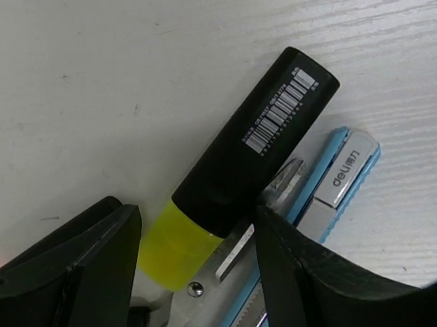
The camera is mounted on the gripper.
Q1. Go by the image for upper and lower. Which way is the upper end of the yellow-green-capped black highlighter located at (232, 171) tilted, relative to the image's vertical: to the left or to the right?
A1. right

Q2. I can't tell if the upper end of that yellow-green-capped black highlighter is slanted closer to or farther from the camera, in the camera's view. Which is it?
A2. closer

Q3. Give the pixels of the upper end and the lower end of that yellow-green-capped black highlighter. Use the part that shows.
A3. (314, 60) and (153, 279)

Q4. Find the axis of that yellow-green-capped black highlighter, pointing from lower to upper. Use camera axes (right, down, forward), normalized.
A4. x=0.57, y=-0.80, z=-0.19

